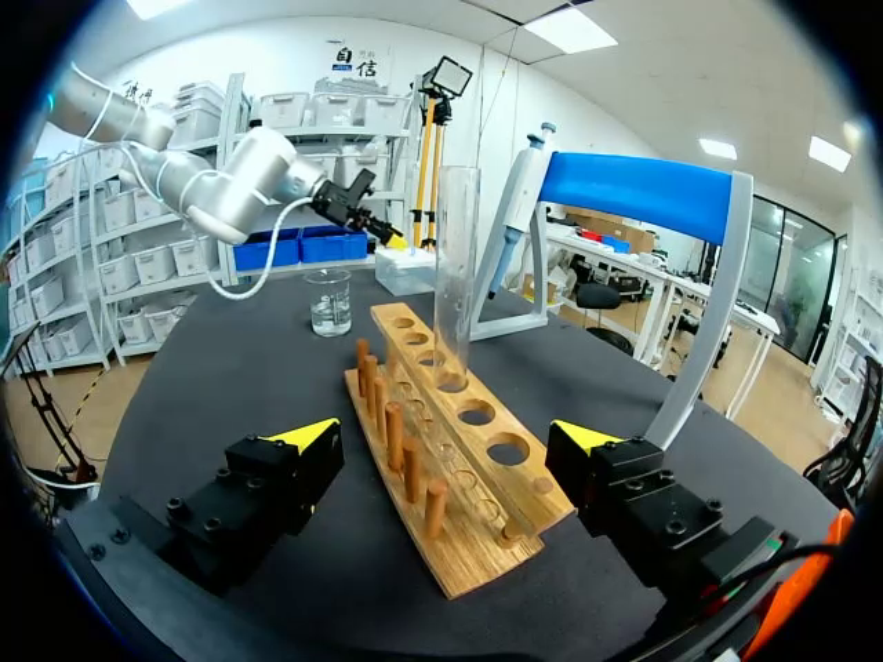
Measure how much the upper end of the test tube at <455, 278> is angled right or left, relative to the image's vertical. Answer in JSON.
{"direction": "right", "degrees": 2}
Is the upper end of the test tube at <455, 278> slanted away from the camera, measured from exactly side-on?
No
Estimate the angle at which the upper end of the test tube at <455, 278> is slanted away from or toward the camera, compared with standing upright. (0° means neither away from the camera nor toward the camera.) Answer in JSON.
{"direction": "away", "degrees": 1}
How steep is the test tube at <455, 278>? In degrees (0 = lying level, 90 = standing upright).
87°
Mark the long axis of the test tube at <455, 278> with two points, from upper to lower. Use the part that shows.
<459, 166> and <450, 390>
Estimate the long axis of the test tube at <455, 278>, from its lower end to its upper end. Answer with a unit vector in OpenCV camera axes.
[0.02, -0.90, -0.44]
